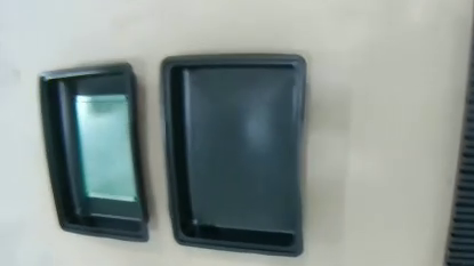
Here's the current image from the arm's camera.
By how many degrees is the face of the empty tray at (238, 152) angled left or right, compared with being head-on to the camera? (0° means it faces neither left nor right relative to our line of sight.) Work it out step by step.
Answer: Normal (right, down, forward): (-0.34, 0.20, -0.92)
Result: left by 20 deg
